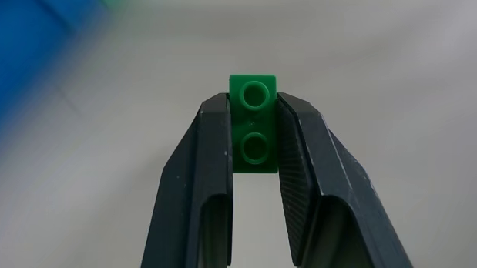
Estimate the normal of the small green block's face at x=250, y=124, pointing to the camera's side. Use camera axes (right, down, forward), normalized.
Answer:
(0.03, -0.01, -1.00)
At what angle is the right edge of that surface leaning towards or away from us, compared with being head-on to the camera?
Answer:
away from us by 4 degrees
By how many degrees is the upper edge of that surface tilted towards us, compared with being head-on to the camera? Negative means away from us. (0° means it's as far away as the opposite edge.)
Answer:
-3
